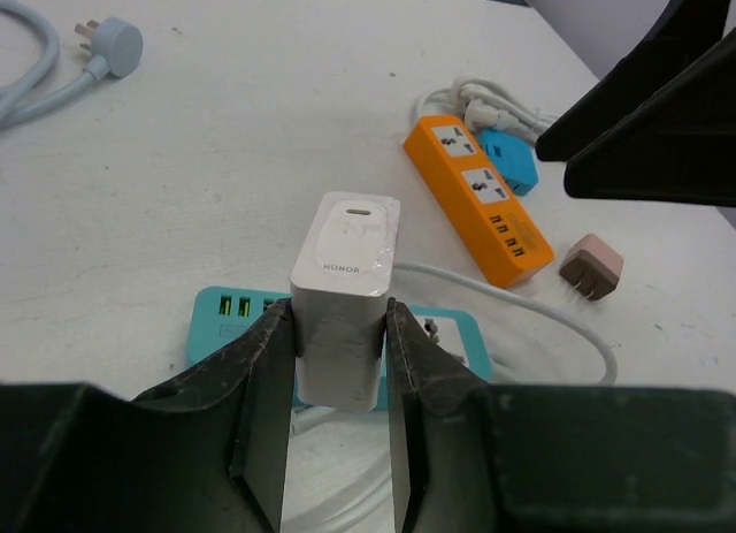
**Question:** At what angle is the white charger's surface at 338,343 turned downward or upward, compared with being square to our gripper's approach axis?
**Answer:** 11 deg upward

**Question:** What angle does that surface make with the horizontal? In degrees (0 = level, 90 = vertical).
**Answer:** 78 deg

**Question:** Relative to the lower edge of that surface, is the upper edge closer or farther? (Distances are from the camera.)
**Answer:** Closer

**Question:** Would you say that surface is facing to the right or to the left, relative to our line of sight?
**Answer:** To the left

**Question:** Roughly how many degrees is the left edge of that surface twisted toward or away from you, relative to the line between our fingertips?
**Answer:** 7 deg away from me

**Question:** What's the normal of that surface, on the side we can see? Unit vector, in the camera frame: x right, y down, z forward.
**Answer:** [-0.11, 0.65, -0.76]

